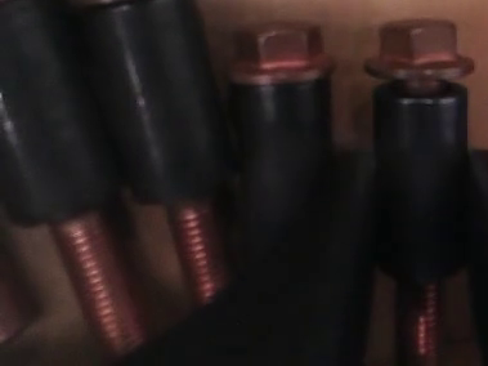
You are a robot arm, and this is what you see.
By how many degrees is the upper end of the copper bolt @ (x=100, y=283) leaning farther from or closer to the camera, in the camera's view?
Closer to the camera by 21°.
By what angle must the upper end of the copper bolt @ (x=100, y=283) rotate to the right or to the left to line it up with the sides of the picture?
Turn it to the right by 20°.
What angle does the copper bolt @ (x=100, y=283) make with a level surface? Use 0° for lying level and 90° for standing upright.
1°.
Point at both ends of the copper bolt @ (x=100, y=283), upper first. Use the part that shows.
(x=74, y=215) and (x=126, y=353)
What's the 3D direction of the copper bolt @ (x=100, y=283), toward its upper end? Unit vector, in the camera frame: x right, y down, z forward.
(-0.31, -0.90, -0.31)
